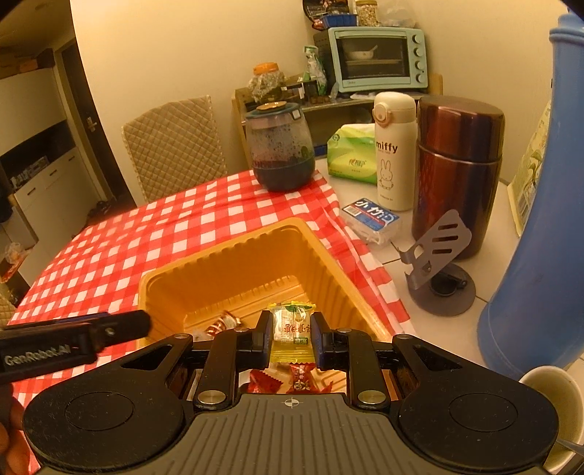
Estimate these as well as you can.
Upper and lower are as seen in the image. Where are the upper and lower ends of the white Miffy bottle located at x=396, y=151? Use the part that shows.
x=394, y=91 and x=394, y=210

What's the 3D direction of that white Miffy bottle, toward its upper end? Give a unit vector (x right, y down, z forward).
[-0.16, -0.79, -0.59]

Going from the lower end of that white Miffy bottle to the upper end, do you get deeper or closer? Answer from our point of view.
closer

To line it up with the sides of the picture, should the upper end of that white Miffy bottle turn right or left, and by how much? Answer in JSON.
{"turn": "none", "degrees": 0}

